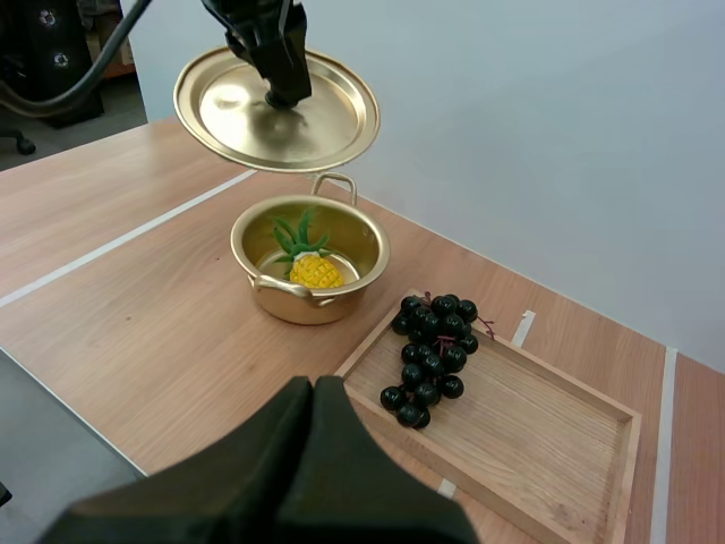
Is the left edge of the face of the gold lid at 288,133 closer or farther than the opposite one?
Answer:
closer
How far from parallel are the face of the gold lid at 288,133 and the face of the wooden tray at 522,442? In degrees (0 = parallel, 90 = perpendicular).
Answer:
22 degrees
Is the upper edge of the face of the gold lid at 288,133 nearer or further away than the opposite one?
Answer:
further away
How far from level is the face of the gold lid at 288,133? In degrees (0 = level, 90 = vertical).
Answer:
22 degrees
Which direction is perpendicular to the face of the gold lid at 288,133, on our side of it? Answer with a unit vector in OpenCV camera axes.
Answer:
[0.27, -0.42, -0.86]
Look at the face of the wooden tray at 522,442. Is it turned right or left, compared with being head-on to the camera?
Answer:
right
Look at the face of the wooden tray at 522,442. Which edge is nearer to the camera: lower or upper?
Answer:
lower
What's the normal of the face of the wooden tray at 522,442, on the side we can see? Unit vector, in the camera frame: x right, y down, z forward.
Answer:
[0.15, -0.73, -0.67]
